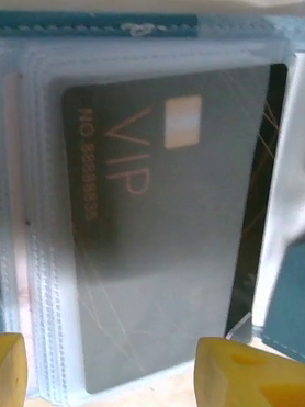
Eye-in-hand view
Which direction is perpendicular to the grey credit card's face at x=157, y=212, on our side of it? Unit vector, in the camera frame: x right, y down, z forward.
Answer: x=0.45, y=0.42, z=-0.79
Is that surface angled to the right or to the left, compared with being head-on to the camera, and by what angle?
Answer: 31 degrees right
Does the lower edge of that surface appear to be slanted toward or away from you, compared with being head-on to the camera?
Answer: away
